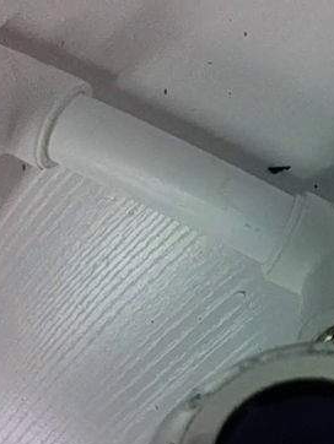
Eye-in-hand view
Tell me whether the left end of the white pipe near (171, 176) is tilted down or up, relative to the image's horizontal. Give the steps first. Ends: left (57, 119); right (283, 235)
Result: up
